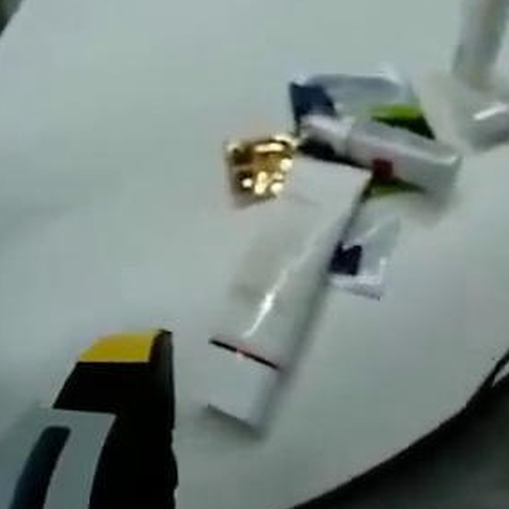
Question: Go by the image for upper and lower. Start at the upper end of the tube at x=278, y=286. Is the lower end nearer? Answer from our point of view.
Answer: yes

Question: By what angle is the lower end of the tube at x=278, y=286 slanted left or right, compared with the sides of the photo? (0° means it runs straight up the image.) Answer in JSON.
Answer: {"direction": "left", "degrees": 23}

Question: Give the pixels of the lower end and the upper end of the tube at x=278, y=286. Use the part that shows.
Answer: x=226, y=415 and x=333, y=157

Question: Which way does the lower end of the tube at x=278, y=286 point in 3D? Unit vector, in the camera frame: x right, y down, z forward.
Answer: [-0.39, 0.79, -0.47]

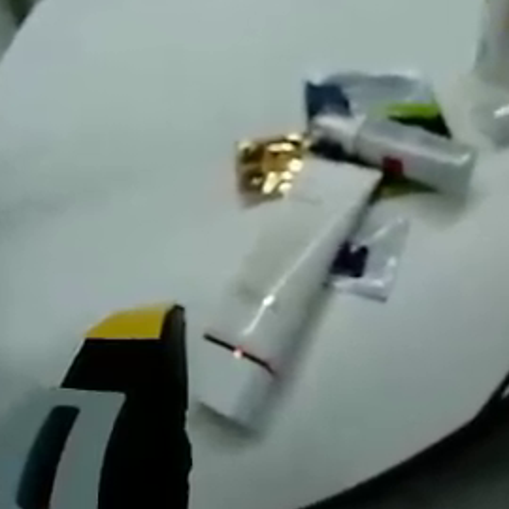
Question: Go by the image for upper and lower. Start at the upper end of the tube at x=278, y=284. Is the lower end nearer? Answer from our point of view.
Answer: yes

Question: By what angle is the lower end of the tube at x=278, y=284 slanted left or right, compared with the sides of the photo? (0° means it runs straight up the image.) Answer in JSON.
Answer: {"direction": "left", "degrees": 28}

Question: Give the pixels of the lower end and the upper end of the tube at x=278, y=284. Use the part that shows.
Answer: x=212, y=410 and x=348, y=156

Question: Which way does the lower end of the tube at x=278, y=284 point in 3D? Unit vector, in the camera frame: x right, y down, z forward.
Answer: [-0.48, 0.75, -0.45]

